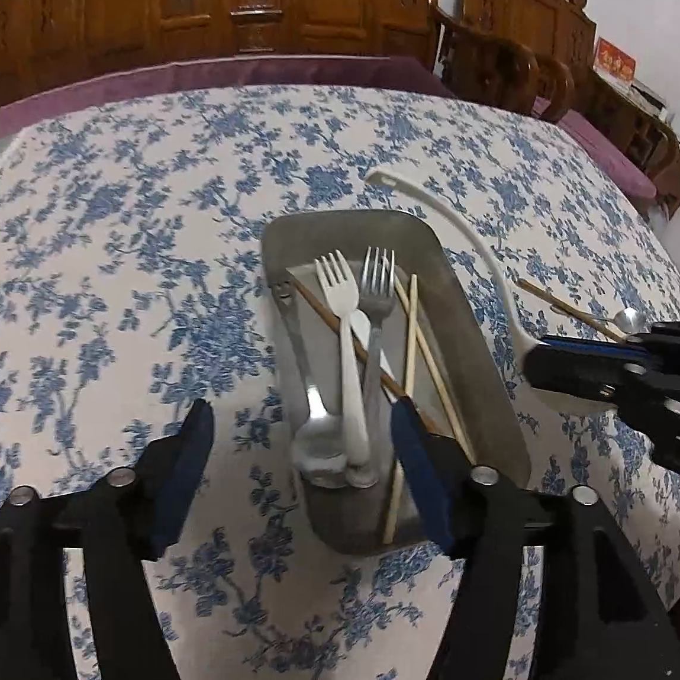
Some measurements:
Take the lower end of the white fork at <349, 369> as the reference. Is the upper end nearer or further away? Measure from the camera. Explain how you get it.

Ends: upper <334, 250>; lower <361, 488>
Axis, lower to upper (right, down, forward): (-0.09, -0.84, 0.54)
Result: further away

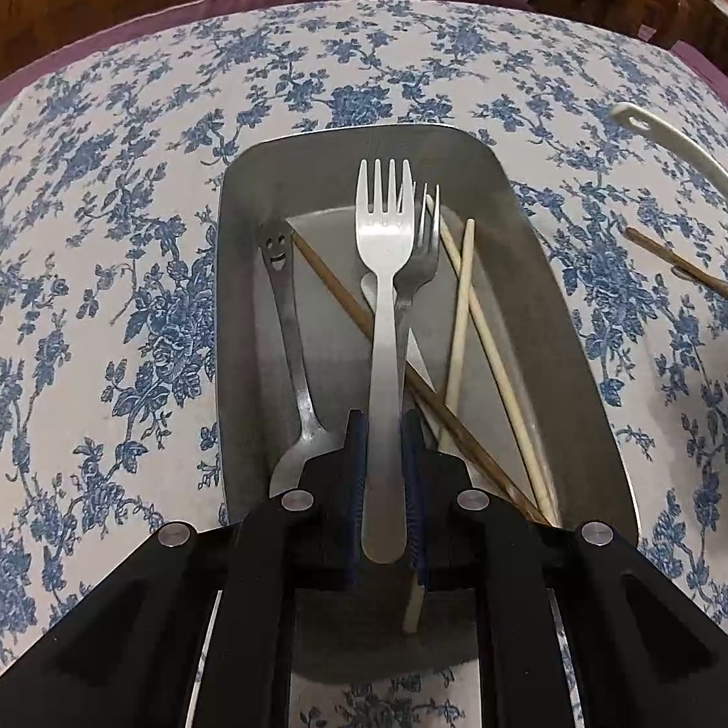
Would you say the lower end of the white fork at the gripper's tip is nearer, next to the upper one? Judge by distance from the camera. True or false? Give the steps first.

Ends: lower <383, 562>; upper <385, 159>
Axis, upper to lower (right, down, forward): (-0.02, 0.95, -0.30)
Result: true

